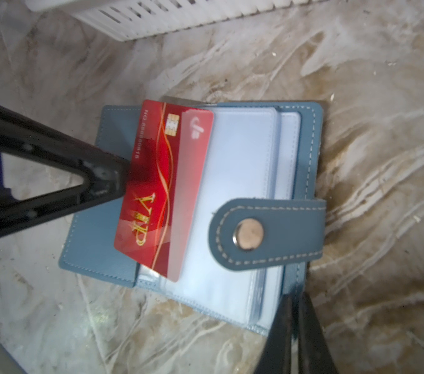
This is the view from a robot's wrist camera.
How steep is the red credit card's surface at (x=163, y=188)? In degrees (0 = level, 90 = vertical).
1 degree.
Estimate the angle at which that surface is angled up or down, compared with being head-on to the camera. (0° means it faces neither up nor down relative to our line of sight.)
4 degrees up.
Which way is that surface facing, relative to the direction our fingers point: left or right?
Left.
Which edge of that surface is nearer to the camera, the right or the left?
The right edge.
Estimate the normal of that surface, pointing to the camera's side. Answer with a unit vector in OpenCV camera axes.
[-0.65, -0.04, -0.76]
